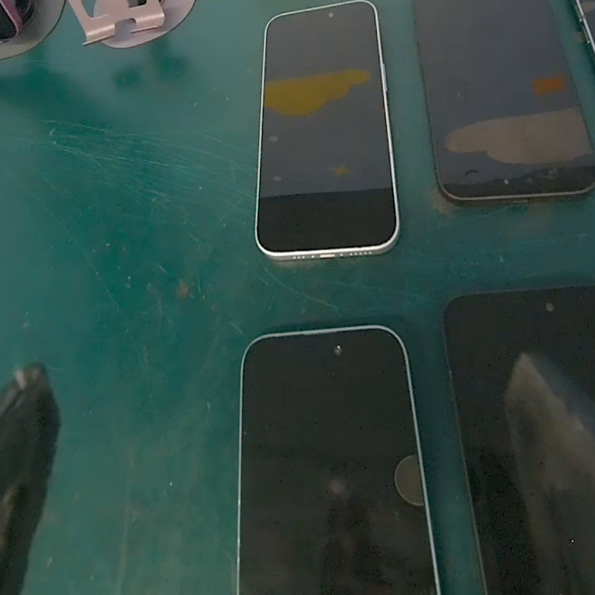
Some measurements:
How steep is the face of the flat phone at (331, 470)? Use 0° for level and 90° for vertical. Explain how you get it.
Normal (right, down, forward): x=-0.22, y=-0.25, z=-0.94
Up: x=-0.21, y=-0.28, z=-0.94
Result: 2 degrees
